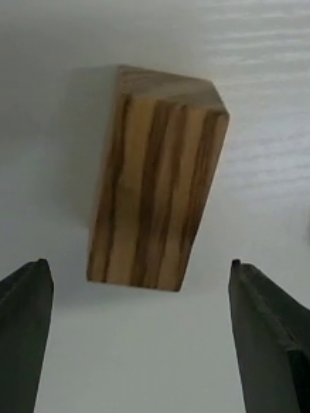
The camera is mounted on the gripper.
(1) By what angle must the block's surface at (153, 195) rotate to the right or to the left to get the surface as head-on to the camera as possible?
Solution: Turn it 4 degrees left.
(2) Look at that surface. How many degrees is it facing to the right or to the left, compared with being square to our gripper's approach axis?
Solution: 5 degrees right.
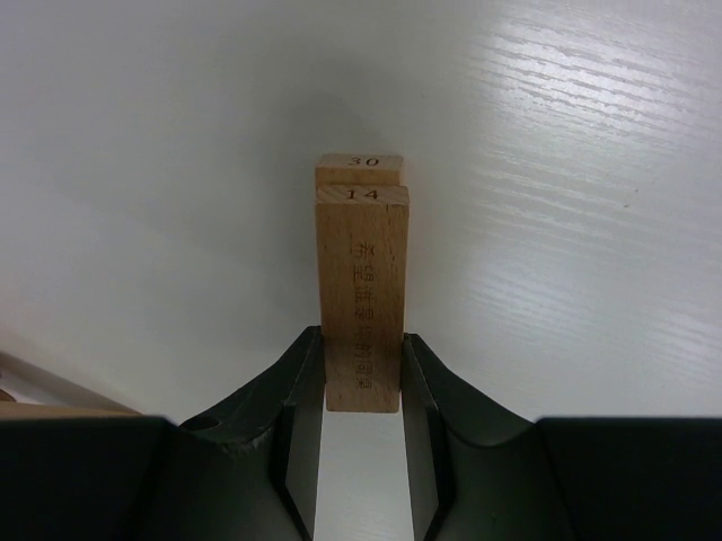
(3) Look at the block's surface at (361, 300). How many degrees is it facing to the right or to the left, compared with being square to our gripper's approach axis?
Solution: 2 degrees left.
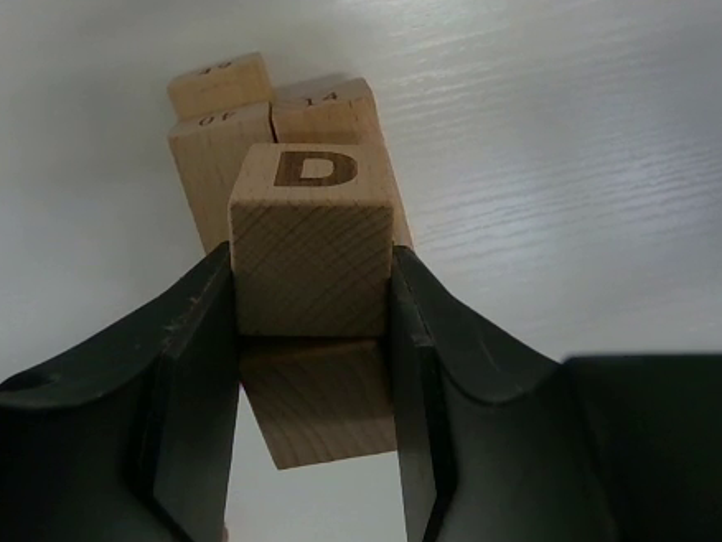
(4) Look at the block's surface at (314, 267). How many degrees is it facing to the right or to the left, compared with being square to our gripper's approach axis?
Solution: 2 degrees left.
